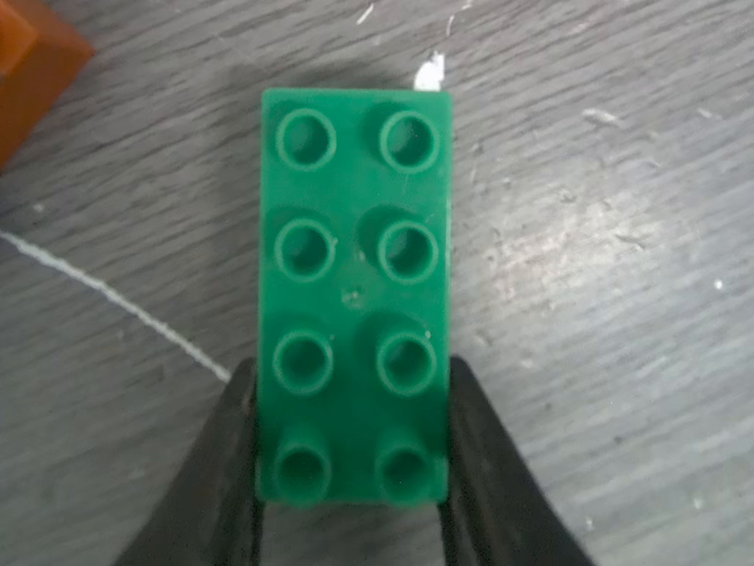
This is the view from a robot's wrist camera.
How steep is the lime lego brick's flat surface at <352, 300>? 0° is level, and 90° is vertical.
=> 2°.
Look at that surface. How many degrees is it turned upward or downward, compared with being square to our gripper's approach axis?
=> Upward by 27°.
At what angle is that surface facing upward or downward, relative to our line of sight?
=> Downward by 19°.
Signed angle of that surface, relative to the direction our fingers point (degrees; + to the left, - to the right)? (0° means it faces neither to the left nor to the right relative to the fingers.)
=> 0
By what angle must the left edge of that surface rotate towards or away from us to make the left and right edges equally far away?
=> Turn it away from us by 1°.
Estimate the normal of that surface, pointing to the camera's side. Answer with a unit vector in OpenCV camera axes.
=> x=0.07, y=0.30, z=-0.95
